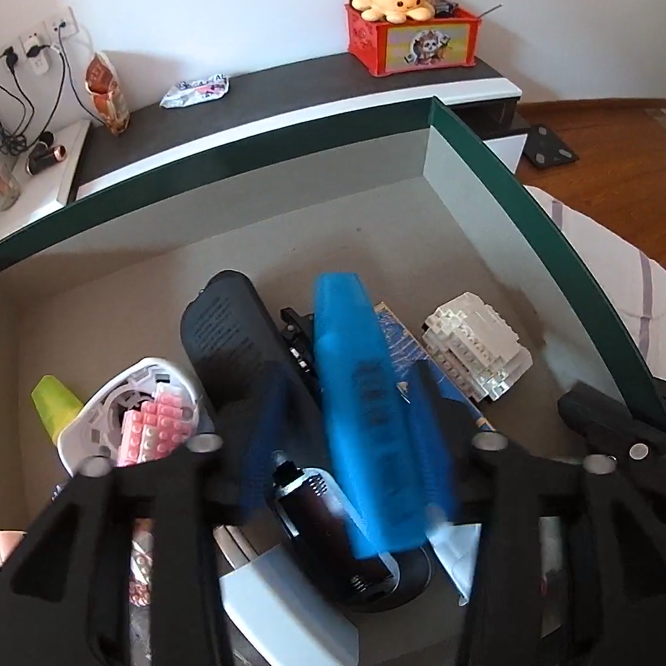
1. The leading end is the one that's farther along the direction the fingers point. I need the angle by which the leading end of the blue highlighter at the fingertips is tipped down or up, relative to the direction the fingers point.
up by 31 degrees
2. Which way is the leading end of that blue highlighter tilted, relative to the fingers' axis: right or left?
left
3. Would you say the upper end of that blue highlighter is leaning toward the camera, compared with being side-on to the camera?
no
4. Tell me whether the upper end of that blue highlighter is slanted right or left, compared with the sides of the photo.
left
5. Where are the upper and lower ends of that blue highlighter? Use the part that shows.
[331, 272] and [399, 551]
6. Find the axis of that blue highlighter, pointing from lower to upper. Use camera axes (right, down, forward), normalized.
(-0.17, -0.81, 0.56)
